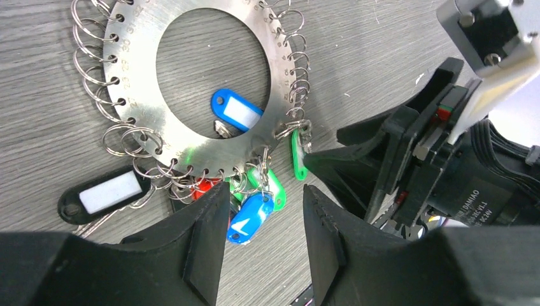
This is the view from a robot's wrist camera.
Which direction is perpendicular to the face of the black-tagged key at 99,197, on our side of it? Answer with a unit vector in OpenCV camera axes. (0.57, 0.11, -0.81)
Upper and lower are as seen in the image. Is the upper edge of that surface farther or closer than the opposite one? closer
